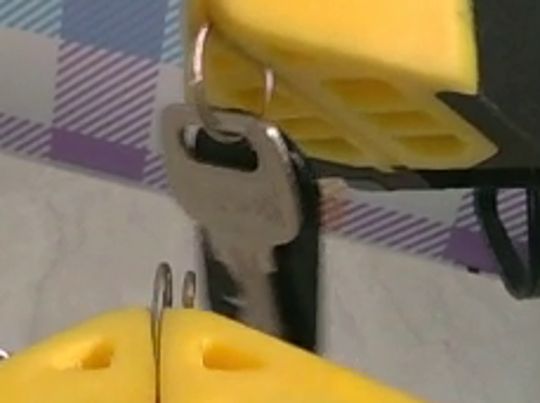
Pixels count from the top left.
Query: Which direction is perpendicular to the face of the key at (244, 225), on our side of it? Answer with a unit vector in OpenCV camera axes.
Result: x=-0.34, y=0.50, z=-0.79
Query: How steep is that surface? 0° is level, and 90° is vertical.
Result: 89 deg.
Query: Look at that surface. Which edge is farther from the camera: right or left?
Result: Left.
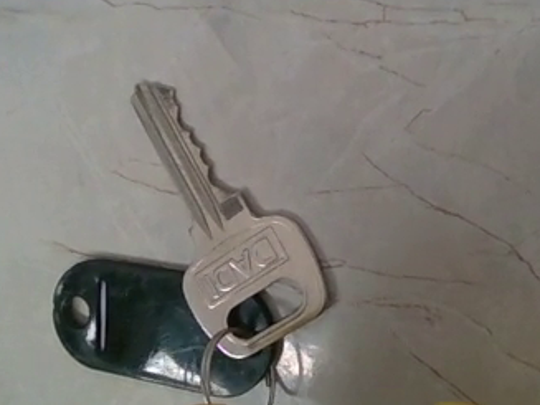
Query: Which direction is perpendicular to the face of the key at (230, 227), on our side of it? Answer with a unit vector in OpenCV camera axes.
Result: x=-0.41, y=0.07, z=-0.91
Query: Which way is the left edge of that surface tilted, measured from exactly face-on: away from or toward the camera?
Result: Away.
